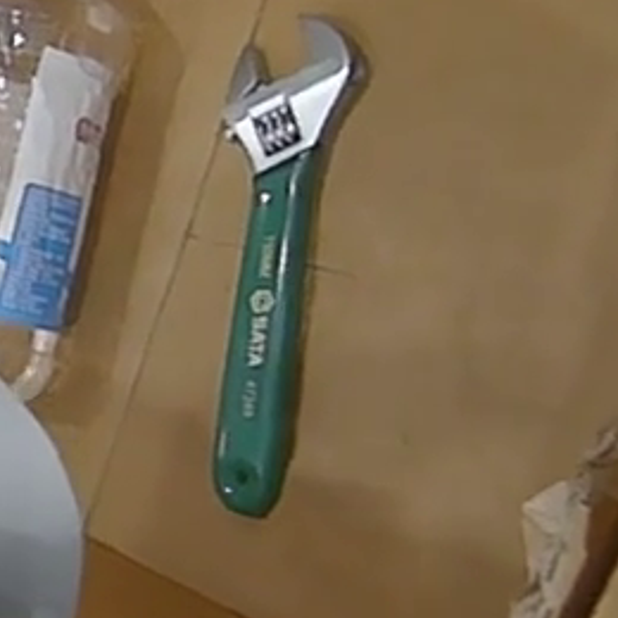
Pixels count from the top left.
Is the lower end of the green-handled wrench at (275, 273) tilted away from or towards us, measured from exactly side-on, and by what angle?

towards by 6°

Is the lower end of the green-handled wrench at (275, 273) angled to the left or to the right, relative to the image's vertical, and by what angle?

left by 6°

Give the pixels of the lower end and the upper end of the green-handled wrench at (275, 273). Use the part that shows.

(247, 519) and (301, 19)

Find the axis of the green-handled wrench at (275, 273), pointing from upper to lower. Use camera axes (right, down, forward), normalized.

x=-0.10, y=0.99, z=-0.07

